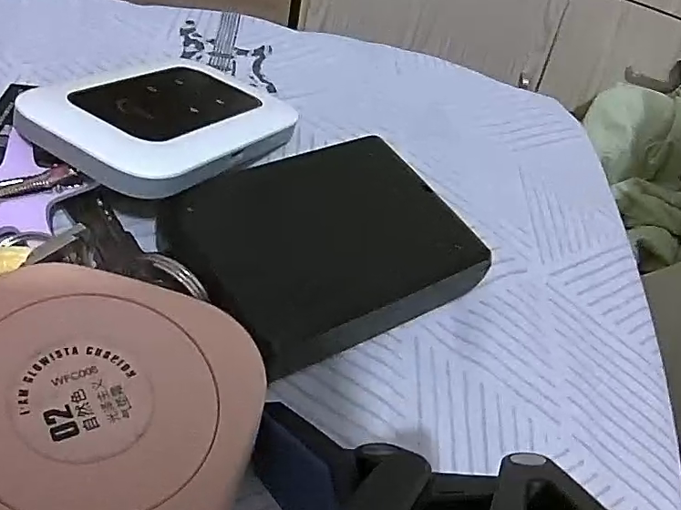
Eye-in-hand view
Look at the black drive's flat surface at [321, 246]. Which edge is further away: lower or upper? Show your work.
Normal (right, down, forward): [0.30, -0.63, -0.71]
Result: The upper edge.
